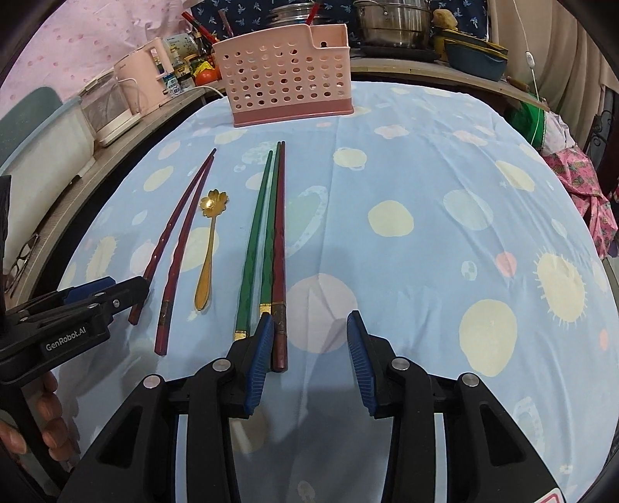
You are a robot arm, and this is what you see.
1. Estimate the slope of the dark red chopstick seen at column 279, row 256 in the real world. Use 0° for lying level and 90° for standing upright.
1 deg.
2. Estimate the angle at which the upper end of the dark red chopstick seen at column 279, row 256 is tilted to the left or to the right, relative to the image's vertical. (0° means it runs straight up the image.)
0 deg.
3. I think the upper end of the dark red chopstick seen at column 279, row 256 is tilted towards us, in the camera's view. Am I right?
No.
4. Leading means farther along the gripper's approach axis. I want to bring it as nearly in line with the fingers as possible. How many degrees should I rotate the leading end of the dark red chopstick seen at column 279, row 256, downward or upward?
Turn it downward by 39 deg.
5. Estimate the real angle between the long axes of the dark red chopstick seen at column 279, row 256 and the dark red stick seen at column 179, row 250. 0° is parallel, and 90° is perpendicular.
2 deg.
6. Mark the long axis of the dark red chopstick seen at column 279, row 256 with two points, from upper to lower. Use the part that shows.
column 282, row 141 and column 280, row 372
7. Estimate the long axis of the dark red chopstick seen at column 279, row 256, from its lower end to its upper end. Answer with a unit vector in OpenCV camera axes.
[-0.07, -0.79, 0.61]
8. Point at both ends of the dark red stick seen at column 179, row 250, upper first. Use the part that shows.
column 215, row 149 and column 159, row 355
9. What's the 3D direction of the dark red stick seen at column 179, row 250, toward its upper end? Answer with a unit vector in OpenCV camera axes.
[-0.10, -0.79, 0.61]
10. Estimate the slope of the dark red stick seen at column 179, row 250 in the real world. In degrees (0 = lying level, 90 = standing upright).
0 deg.
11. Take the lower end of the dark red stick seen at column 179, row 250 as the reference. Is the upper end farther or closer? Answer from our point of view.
Farther.
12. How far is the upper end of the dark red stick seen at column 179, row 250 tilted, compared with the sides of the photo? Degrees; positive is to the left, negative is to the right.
-15
